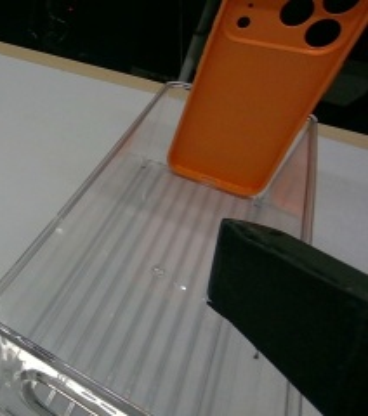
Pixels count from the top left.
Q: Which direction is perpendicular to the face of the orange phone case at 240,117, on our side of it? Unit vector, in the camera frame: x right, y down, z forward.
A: (-0.24, 0.52, -0.82)
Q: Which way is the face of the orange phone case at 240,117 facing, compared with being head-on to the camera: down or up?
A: Down.
